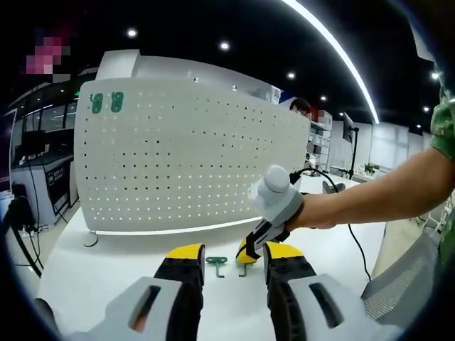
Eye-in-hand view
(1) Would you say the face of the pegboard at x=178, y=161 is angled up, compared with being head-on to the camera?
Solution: No.
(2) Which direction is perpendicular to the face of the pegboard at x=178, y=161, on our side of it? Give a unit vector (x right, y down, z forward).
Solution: x=0.44, y=0.23, z=-0.87
